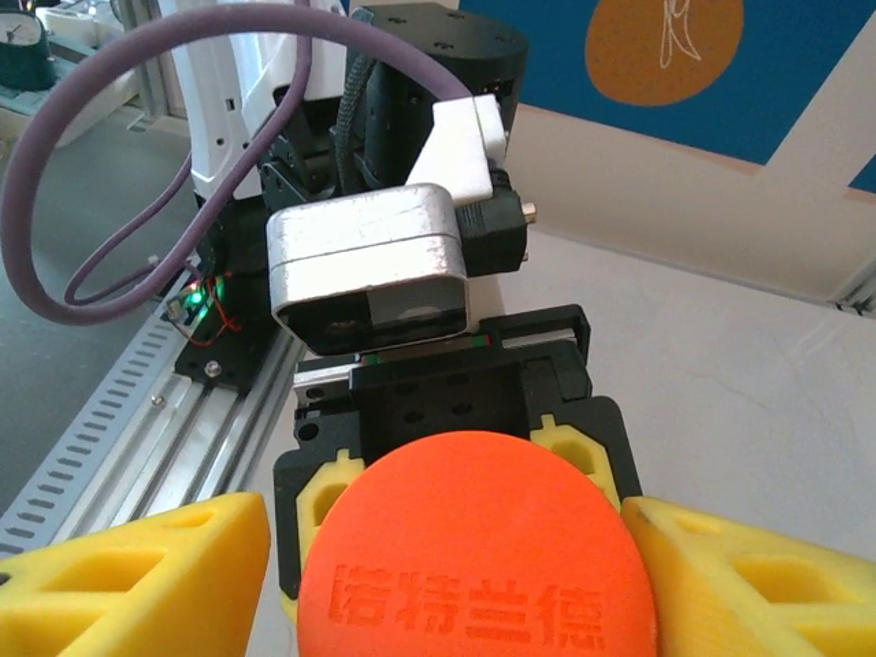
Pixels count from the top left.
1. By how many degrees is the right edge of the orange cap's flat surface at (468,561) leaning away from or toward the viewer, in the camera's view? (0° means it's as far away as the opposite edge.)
0 degrees
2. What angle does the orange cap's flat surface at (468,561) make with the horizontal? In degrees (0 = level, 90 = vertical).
16 degrees
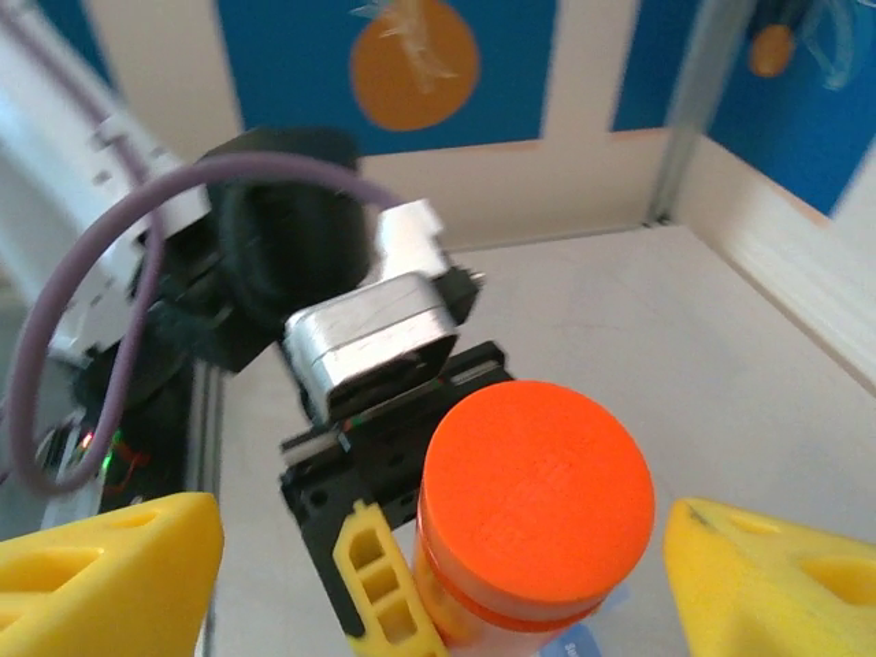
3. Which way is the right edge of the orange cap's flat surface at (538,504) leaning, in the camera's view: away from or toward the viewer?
away
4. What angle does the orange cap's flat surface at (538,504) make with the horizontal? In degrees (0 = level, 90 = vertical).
15 degrees
